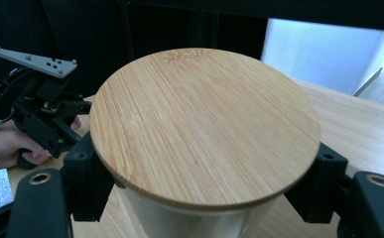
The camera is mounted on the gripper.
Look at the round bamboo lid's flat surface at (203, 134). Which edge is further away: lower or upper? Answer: The upper edge.
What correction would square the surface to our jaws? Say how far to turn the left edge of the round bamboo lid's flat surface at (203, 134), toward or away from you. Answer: Turn it 1 deg toward me.
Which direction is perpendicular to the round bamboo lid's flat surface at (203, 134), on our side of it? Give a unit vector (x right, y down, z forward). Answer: (0.05, -0.72, -0.69)
